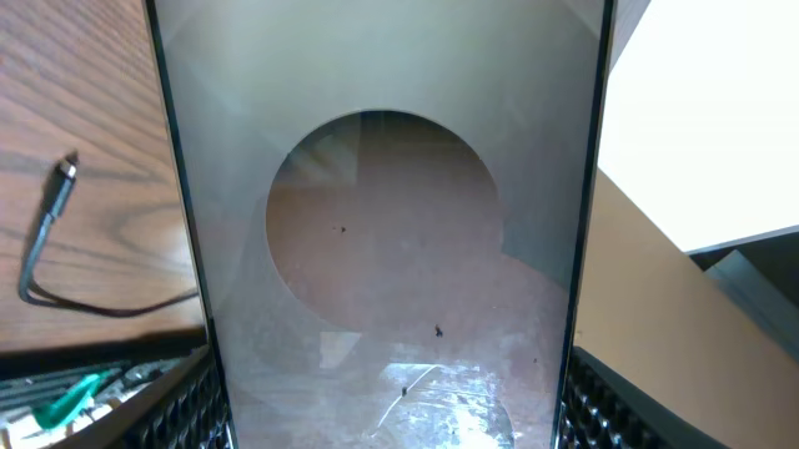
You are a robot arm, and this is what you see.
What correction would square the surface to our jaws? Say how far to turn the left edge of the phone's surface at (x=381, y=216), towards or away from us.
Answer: 0°
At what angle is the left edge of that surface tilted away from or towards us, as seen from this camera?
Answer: 3° away from us
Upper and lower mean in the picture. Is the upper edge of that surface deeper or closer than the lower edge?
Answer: closer
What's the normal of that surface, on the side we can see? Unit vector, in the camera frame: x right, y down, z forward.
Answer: x=-0.01, y=0.31, z=-0.95
